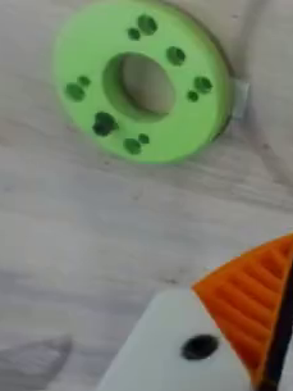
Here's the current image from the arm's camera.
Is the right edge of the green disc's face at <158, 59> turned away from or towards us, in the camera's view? towards
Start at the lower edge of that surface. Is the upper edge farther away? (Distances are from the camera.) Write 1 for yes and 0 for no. 0
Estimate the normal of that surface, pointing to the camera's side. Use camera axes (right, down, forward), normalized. (-0.39, 0.38, -0.84)
